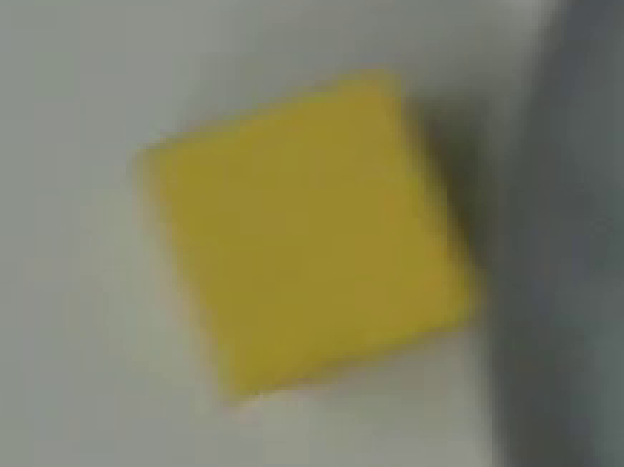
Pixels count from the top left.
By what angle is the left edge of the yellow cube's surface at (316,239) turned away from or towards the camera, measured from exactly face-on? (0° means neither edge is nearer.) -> 1 degree towards.
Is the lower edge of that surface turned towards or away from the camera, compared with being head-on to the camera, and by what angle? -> 6 degrees towards.
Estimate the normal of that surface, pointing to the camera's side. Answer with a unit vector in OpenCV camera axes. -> (0.02, -0.11, -0.99)
